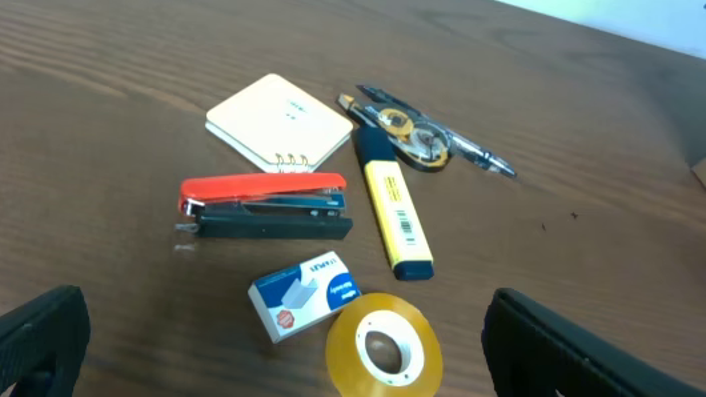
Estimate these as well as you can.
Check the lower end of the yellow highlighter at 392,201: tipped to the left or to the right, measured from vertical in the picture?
Right.
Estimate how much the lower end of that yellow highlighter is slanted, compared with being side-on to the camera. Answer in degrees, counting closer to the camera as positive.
32
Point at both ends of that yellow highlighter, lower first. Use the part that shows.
418,280 and 367,125
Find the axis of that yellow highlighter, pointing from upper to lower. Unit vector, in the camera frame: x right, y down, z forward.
(0.21, 0.81, -0.54)
